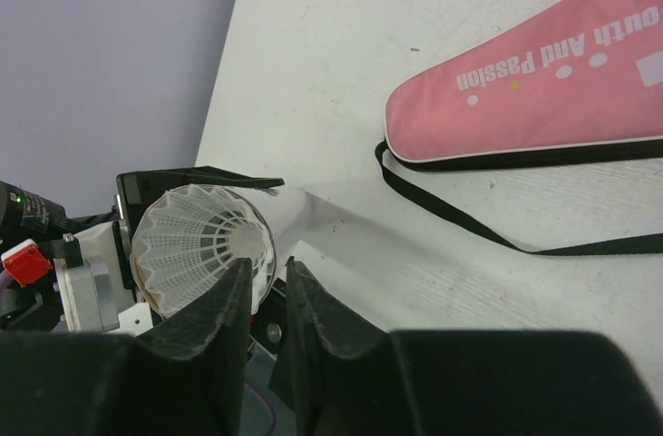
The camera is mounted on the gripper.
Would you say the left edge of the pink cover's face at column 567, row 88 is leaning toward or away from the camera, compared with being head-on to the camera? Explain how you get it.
Normal (right, down, forward): [-0.61, -0.06, -0.79]
Result: away from the camera

